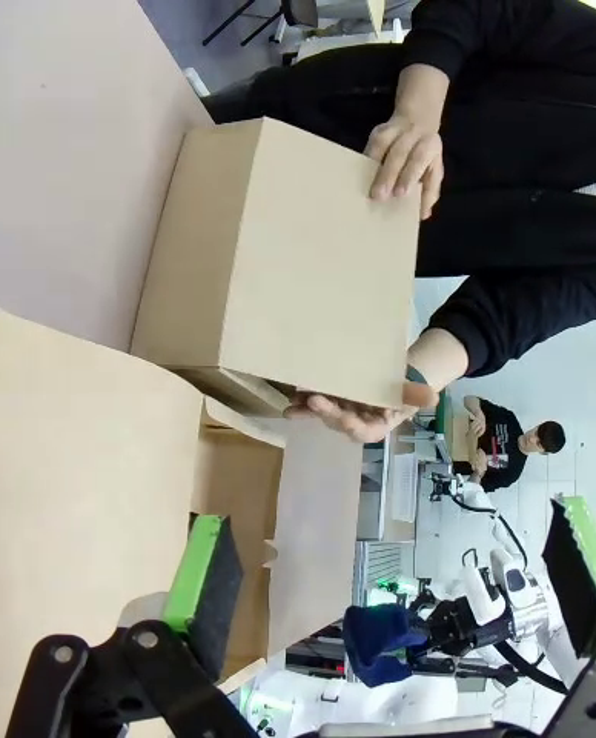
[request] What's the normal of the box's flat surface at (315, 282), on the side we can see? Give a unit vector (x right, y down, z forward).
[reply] [0.49, -0.07, -0.87]
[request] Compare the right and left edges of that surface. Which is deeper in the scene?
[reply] right
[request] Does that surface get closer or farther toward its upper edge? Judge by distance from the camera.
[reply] farther
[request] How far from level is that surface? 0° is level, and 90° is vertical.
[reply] 40°
